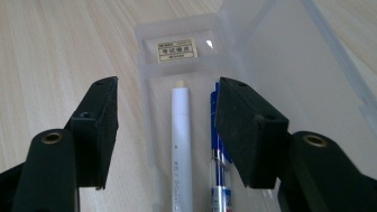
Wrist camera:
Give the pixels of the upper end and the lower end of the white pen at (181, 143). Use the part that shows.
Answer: (181, 82) and (181, 211)
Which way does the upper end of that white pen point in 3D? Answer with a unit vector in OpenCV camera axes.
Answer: [-0.01, -0.93, 0.37]
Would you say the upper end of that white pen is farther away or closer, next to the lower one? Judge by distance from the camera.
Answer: Farther away.
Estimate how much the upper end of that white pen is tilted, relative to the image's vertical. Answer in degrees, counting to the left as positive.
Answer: 0
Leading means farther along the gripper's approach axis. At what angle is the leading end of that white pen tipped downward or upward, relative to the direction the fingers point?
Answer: Up by 44°.
